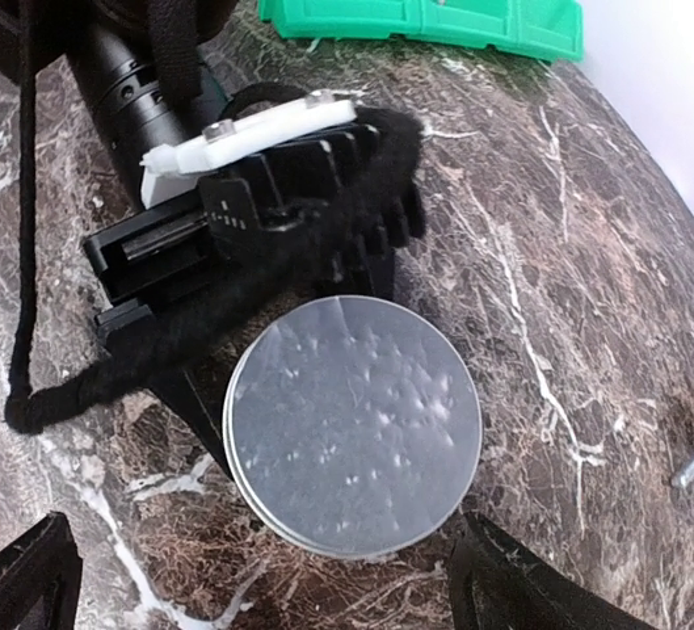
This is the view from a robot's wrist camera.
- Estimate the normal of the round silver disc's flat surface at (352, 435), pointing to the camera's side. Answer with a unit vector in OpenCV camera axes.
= x=0.24, y=-0.42, z=-0.87
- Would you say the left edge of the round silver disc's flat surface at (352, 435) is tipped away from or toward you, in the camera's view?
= Toward
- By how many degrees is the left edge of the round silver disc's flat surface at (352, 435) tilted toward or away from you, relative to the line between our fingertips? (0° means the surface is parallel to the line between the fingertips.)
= Toward by 5 degrees
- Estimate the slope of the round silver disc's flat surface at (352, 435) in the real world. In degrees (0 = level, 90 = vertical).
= 4 degrees
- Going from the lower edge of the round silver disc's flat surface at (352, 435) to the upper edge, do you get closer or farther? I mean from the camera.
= Farther
